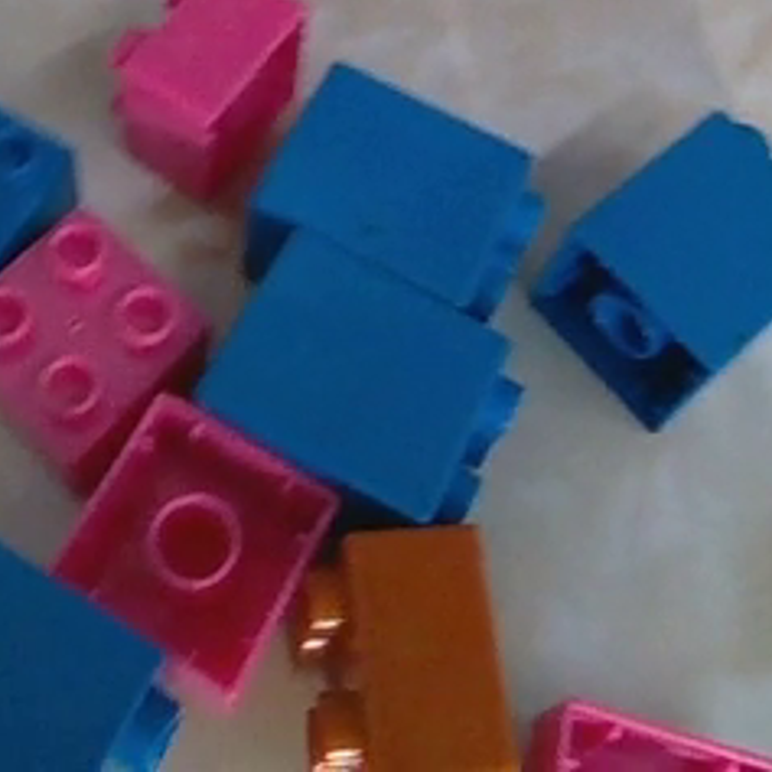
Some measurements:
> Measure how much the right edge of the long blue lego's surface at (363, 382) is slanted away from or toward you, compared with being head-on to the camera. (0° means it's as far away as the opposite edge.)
7 degrees away from me.
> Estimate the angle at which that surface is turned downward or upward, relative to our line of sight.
19 degrees upward.
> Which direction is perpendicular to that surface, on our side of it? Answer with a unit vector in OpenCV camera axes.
[0.13, -0.32, -0.94]
